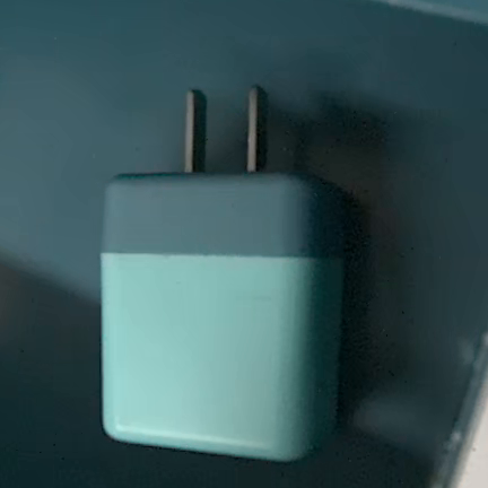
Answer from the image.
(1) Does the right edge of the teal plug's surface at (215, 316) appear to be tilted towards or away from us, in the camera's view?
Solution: Towards
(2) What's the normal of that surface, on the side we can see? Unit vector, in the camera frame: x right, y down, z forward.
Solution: (-0.30, -0.01, -0.95)
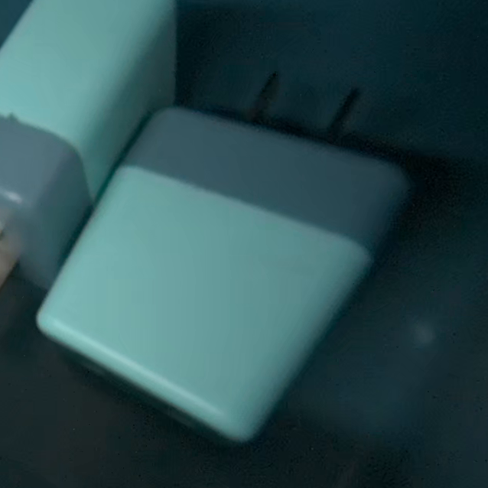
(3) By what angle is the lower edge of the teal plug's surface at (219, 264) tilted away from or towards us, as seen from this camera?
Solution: Towards by 23 degrees
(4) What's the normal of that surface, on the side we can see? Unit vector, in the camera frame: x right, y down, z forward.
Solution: (0.10, -0.41, -0.91)
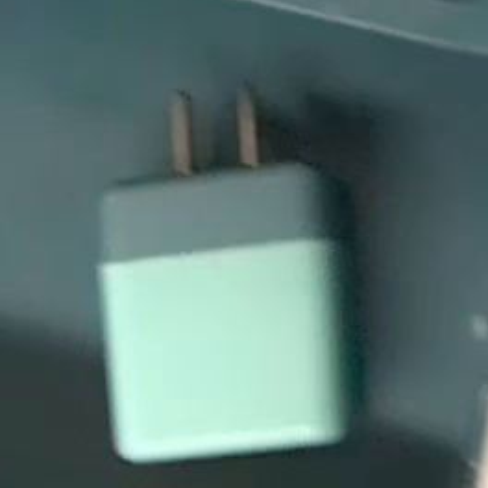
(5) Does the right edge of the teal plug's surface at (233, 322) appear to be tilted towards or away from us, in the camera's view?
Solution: Towards
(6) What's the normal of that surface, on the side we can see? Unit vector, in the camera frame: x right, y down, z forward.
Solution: (-0.17, -0.13, -0.98)
